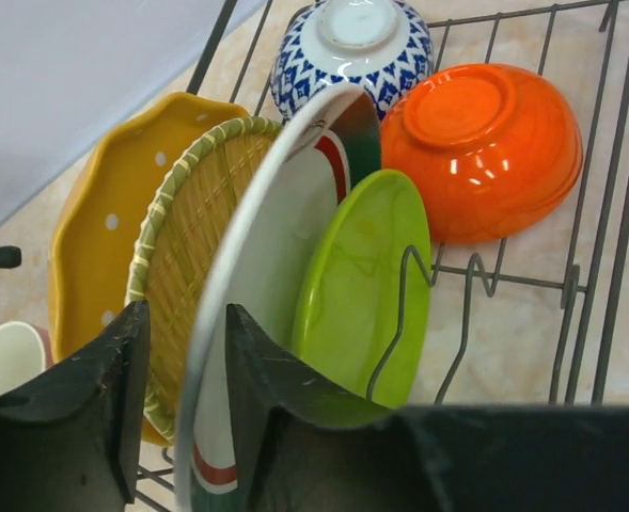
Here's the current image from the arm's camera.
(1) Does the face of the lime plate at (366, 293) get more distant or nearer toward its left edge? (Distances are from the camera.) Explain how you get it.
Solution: Normal (right, down, forward): (0.85, 0.06, -0.53)
Result: Nearer
